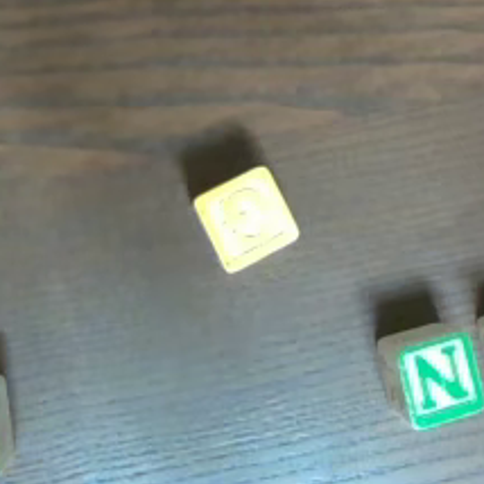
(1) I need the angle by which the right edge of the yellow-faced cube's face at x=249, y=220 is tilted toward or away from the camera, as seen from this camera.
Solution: 5 degrees away.
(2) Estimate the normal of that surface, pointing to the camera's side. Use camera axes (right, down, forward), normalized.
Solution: [0.08, 0.02, -1.00]
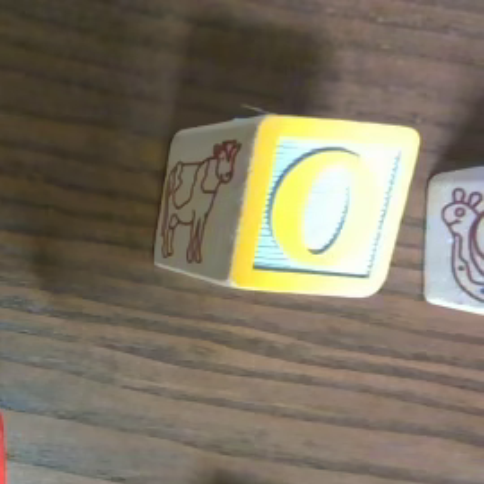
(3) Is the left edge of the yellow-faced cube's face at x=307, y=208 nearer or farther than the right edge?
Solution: Nearer.
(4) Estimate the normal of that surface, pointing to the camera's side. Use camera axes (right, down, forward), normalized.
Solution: [0.49, 0.08, -0.87]
